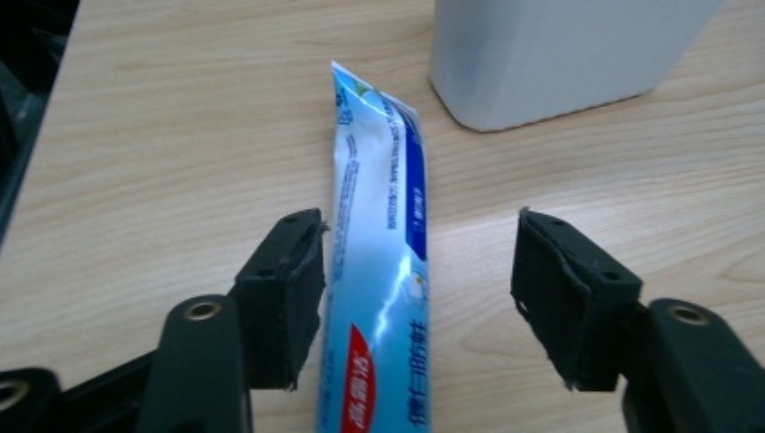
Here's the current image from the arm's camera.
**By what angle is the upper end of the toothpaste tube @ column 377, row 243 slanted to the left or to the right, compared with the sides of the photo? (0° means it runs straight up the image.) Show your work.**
Ends: upper column 378, row 64; lower column 376, row 432
Result: 0 degrees

